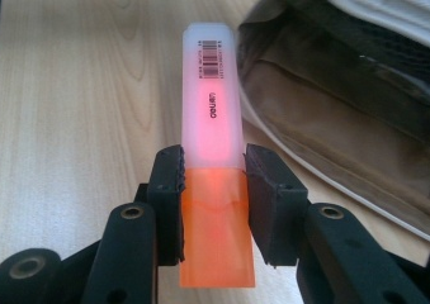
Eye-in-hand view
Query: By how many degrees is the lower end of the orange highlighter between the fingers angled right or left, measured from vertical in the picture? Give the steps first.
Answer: Ends: lower (222, 287); upper (204, 22)
Result: 4 deg right
